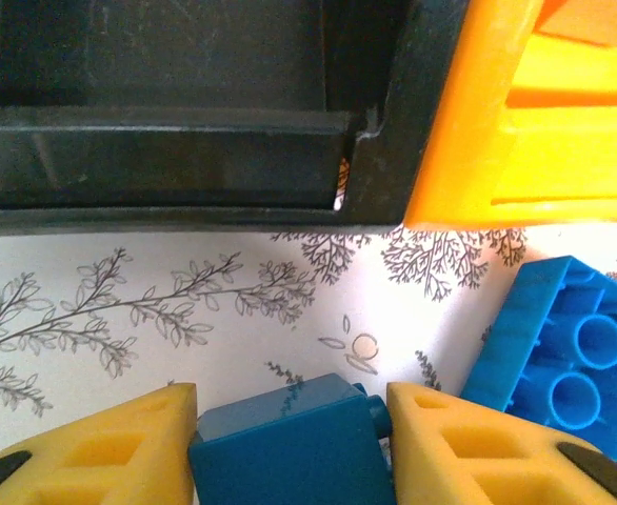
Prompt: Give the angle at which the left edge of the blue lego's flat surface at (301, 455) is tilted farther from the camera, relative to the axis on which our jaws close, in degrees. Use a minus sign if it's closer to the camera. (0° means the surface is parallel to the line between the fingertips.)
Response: -6

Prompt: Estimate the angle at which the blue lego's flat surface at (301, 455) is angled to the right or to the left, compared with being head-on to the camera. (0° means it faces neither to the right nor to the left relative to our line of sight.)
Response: Right by 8°

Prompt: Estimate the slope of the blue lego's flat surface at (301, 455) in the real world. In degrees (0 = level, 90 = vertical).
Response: 1°

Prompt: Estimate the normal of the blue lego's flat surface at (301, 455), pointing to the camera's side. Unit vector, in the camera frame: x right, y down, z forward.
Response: [0.14, -0.12, -0.98]

